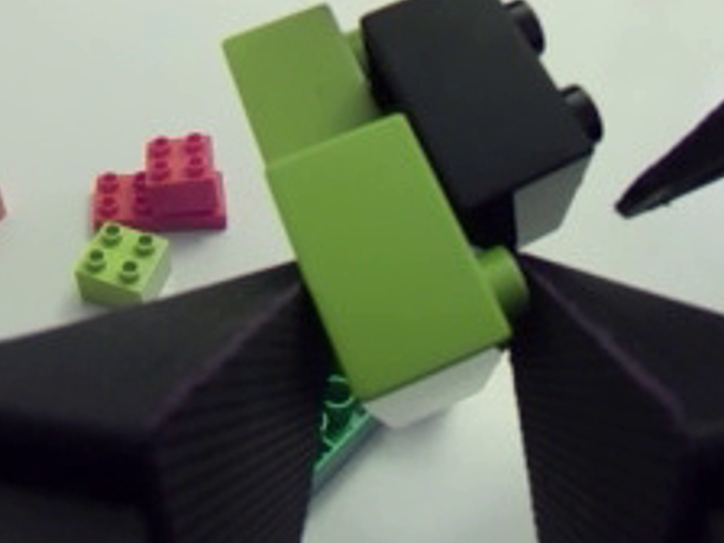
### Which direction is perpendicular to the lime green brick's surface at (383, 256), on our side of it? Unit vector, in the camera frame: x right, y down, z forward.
[-0.12, -0.19, -0.97]

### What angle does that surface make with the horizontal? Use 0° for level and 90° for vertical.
32 deg.

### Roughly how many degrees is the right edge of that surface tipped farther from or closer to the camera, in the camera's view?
6 deg closer.

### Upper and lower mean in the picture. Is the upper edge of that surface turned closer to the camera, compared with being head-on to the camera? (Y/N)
N

